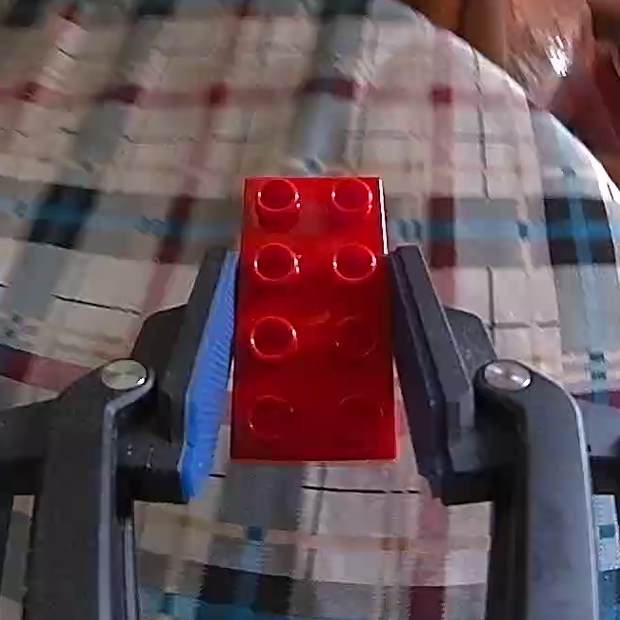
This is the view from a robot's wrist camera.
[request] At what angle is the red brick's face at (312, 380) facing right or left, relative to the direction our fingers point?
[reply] left by 6 degrees
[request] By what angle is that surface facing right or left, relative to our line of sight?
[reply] left by 4 degrees
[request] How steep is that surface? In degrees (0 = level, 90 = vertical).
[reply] 17 degrees
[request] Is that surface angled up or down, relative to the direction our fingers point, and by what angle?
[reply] up by 41 degrees
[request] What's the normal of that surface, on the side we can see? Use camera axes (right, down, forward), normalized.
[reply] (-0.08, -0.12, -0.99)
